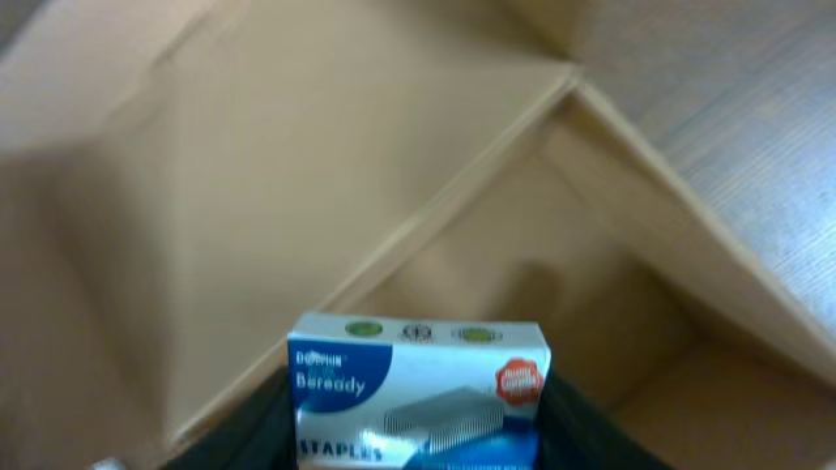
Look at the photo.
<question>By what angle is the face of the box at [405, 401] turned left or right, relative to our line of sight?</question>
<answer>5 deg left</answer>
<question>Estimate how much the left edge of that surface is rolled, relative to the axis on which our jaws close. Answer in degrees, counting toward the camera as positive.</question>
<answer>-3</answer>
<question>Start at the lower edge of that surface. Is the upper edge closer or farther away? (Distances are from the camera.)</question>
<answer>closer</answer>
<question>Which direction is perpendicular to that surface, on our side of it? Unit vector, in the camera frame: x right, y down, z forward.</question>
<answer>(-0.06, 0.18, -0.98)</answer>
